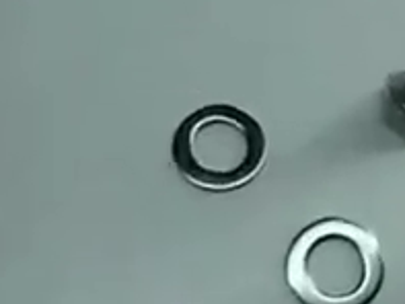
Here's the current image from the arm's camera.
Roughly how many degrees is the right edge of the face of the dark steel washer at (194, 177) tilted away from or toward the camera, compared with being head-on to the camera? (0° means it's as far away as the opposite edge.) Toward the camera by 3 degrees
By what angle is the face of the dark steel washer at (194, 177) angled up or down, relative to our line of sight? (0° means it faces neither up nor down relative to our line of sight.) Up by 20 degrees
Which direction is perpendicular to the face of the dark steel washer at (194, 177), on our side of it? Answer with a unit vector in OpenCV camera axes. x=-0.03, y=-0.40, z=-0.92
